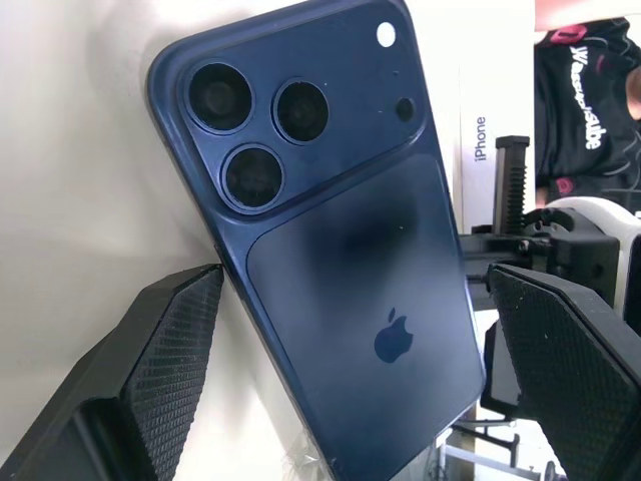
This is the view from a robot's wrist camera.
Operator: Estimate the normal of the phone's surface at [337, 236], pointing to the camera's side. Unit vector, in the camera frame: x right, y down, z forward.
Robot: (0.46, 0.18, -0.87)
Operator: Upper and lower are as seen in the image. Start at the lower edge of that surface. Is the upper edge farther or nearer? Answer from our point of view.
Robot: nearer
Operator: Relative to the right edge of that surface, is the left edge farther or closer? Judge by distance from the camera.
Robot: closer
